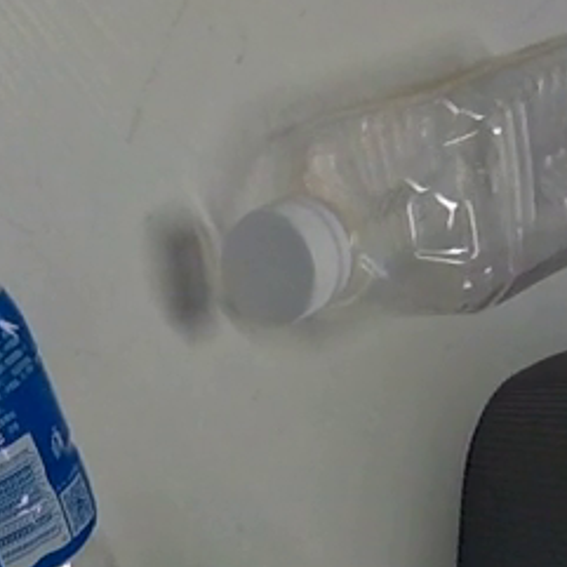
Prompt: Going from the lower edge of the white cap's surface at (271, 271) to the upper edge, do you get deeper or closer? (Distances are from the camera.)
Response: Closer.

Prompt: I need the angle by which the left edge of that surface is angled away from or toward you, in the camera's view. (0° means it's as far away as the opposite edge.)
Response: 38° away from me.

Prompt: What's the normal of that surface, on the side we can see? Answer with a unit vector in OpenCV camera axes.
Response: (-0.59, 0.27, -0.76)

